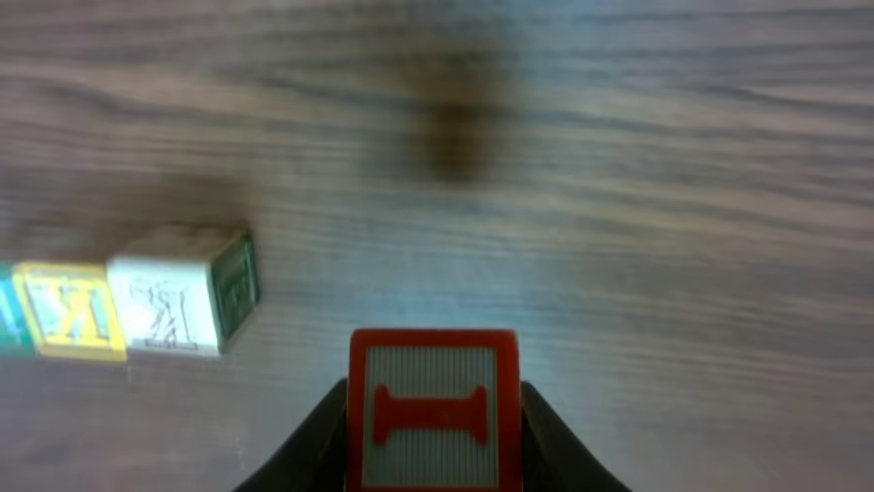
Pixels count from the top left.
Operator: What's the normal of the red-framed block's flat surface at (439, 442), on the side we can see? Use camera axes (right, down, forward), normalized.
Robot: [0.01, -0.21, -0.98]
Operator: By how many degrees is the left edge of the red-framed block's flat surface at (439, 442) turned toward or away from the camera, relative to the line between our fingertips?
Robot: 0 degrees
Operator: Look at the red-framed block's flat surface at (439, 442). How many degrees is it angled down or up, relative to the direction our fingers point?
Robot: 37 degrees up
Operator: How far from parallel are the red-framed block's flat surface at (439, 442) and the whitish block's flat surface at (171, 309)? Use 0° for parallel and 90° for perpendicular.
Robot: 35 degrees
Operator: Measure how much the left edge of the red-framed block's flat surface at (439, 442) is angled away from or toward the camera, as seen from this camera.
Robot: 1 degree toward the camera
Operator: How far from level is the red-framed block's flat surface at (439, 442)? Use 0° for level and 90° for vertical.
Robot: 35 degrees
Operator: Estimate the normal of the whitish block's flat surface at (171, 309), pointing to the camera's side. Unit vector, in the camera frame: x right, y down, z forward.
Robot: [-0.02, 0.39, -0.92]
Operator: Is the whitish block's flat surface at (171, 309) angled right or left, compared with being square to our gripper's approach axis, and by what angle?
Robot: 1 degree left
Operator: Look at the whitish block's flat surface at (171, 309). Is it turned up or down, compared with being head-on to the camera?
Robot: Down
